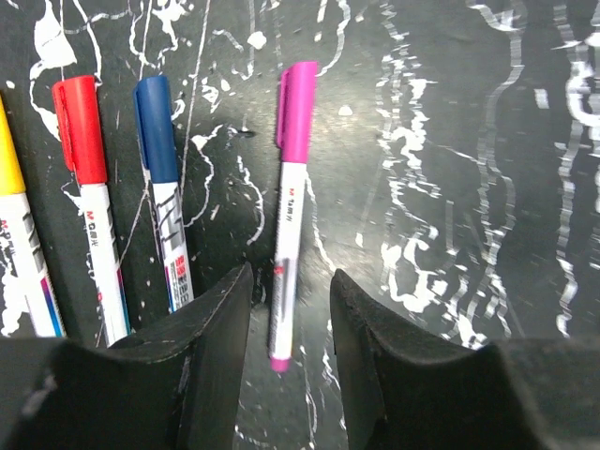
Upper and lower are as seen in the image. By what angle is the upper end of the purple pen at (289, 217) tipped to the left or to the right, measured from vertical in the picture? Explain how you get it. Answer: Ends: upper (299, 61); lower (279, 371)
Result: 4 deg right.
